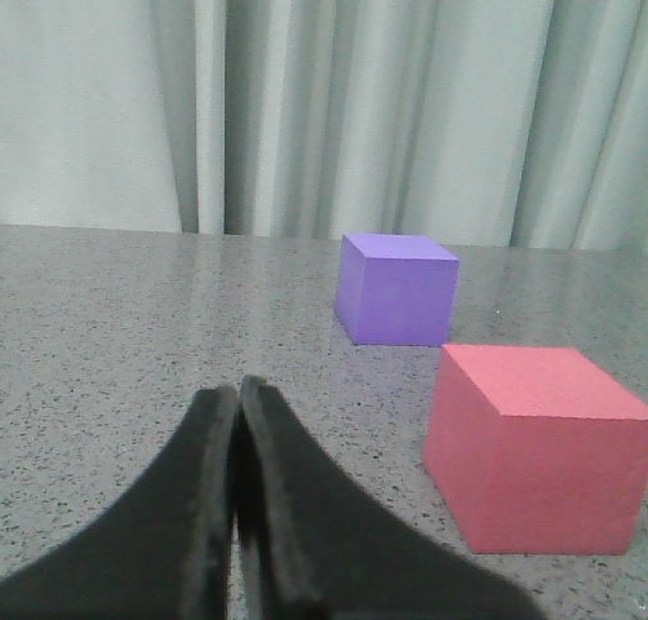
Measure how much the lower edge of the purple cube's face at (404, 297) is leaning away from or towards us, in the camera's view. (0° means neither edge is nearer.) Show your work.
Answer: Normal (right, down, forward): [0.19, 0.37, -0.91]
Result: 22 deg away.
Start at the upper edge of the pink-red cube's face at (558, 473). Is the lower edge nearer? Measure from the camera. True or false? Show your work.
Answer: Normal (right, down, forward): [0.14, 0.37, -0.92]
Result: False.
